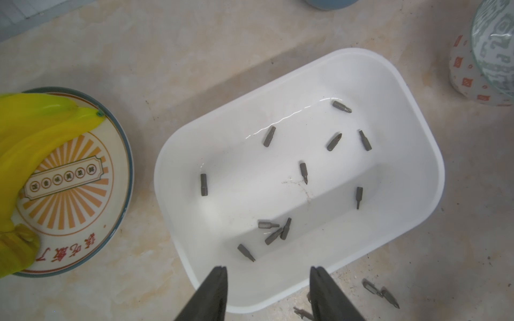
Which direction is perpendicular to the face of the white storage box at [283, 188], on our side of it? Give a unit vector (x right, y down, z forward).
(-0.02, -0.09, -1.00)

